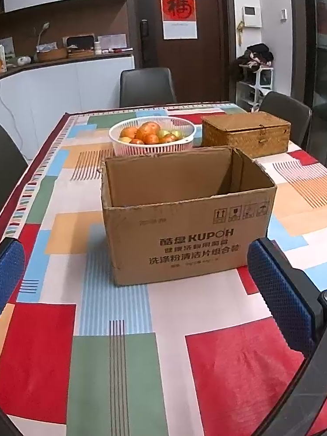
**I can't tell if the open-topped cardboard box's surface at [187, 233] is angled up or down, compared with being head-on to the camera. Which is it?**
Down.

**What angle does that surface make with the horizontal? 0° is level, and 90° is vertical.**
89 degrees.

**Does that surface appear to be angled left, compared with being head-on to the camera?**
Nope.

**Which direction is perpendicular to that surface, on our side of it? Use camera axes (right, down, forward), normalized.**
x=0.17, y=0.62, z=-0.77

